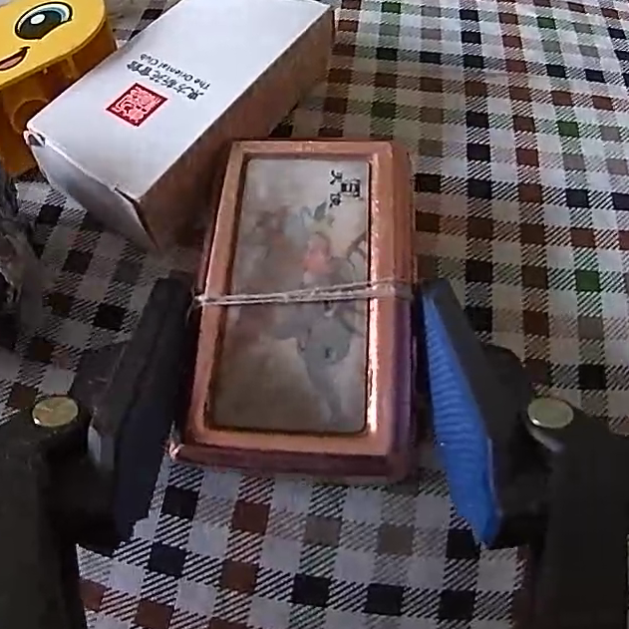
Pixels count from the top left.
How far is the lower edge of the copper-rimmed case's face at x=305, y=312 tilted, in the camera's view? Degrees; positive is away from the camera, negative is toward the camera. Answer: -24
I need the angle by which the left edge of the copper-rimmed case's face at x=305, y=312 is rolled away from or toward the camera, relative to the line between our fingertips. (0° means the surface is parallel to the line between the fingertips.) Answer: Away from the camera by 5°
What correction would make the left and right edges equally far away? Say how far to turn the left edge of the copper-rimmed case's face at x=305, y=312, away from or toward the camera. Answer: Turn it toward the camera by 5°
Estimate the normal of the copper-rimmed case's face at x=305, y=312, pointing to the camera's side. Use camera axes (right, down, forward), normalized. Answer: [-0.06, -0.40, -0.91]
